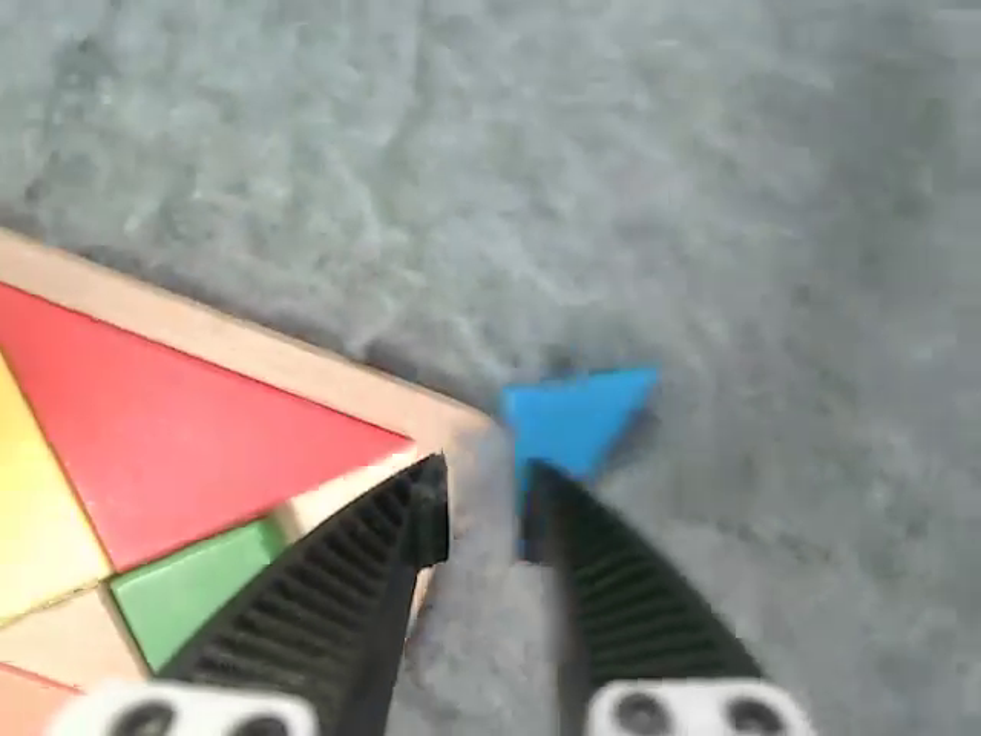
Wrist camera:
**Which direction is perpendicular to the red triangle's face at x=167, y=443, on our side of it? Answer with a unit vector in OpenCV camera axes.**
[0.06, 0.08, -1.00]

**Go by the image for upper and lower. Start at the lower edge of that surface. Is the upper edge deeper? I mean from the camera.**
No

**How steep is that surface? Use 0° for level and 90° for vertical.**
2°

